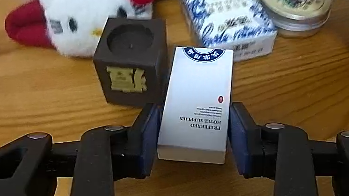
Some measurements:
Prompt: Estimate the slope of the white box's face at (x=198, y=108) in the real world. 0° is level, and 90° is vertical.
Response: 5°.

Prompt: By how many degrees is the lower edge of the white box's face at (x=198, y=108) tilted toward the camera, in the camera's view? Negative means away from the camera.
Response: 29

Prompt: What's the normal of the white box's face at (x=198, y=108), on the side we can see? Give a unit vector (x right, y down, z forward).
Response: x=0.00, y=-0.50, z=-0.86

